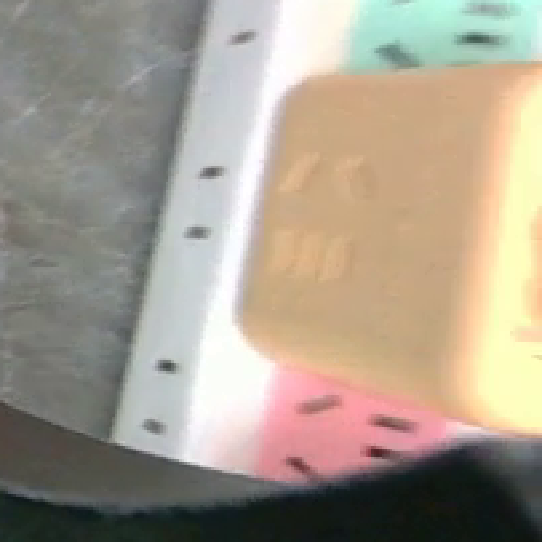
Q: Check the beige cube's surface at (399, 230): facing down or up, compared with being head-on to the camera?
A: Up
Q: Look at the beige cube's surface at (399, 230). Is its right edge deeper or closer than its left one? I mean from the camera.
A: Closer
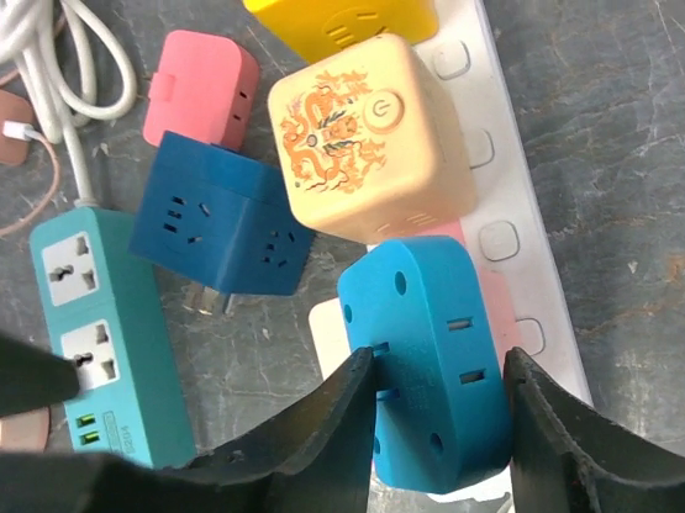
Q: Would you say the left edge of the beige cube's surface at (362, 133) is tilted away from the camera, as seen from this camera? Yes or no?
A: Yes
